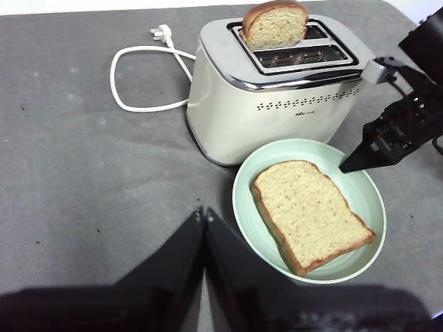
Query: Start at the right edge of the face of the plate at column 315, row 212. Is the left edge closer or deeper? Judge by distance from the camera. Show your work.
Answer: Normal (right, down, forward): [0.14, -0.56, -0.82]
Result: closer
